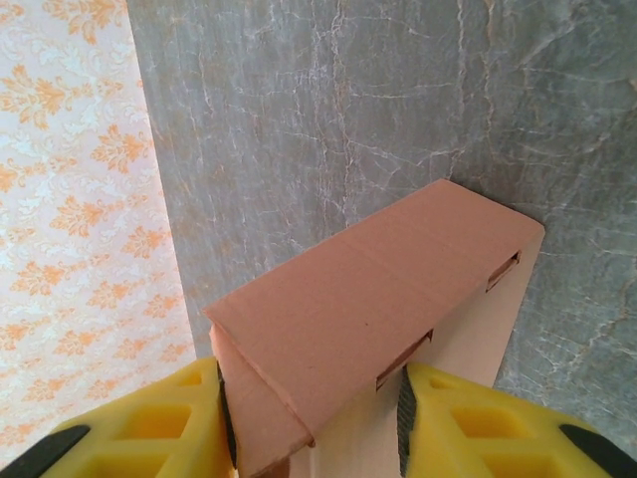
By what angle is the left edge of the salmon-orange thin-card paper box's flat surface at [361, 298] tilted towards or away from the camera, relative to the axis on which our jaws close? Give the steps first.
Normal (right, down, forward): (0.02, -0.78, -0.62)
Line between the fingertips: (1.00, 0.00, -0.01)
Result: towards the camera by 2 degrees
